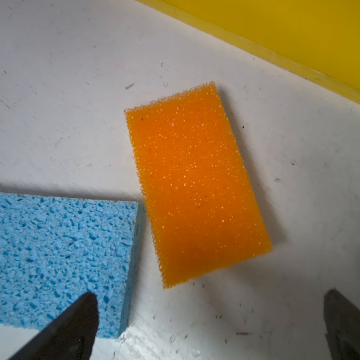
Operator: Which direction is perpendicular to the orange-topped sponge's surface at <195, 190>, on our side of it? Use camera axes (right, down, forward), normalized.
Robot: x=-0.16, y=-0.22, z=-0.96
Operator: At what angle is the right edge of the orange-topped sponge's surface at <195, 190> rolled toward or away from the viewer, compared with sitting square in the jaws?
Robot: Toward by 2 degrees
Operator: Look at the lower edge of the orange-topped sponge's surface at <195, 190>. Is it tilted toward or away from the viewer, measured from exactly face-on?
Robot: Toward
